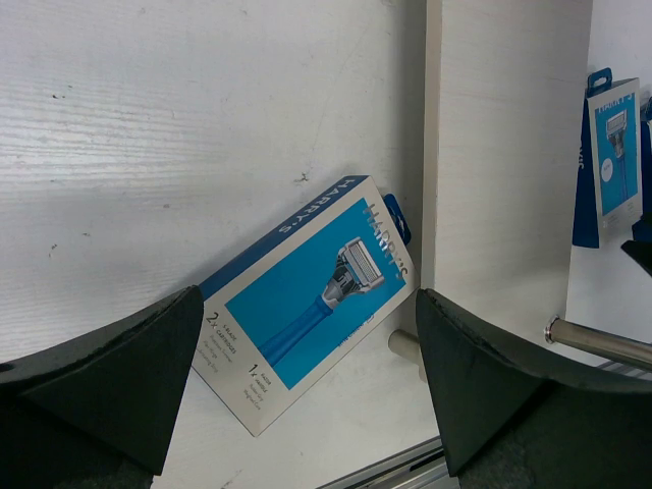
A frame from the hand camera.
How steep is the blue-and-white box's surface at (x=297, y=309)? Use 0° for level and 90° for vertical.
1°
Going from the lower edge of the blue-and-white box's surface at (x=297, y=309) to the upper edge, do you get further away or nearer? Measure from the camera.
nearer
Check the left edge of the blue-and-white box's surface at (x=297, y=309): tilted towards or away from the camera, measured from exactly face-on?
towards
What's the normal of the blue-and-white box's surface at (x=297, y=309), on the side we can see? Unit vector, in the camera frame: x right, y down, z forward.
[0.50, 0.14, -0.86]
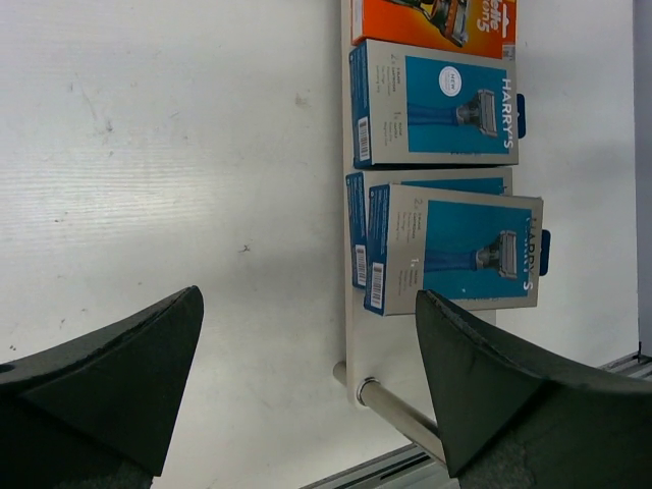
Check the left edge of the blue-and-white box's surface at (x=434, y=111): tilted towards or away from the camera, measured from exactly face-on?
towards
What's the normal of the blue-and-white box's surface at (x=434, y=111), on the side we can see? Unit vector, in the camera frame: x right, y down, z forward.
[0.41, 0.04, -0.91]
